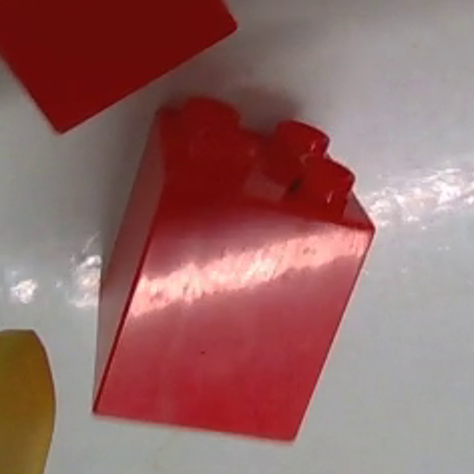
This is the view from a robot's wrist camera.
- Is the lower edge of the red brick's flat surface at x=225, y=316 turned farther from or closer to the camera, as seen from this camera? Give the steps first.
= Normal (right, down, forward): x=0.11, y=0.44, z=-0.89
Result: Farther
